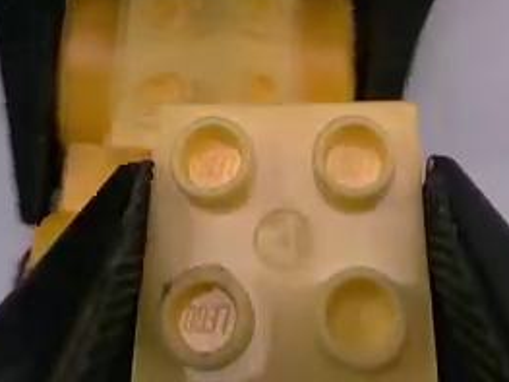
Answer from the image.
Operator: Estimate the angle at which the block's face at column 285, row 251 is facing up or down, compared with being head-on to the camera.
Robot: up by 8°
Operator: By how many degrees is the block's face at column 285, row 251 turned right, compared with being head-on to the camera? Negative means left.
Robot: -1
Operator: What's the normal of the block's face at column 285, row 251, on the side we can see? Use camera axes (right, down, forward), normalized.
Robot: (-0.05, -0.21, -0.98)
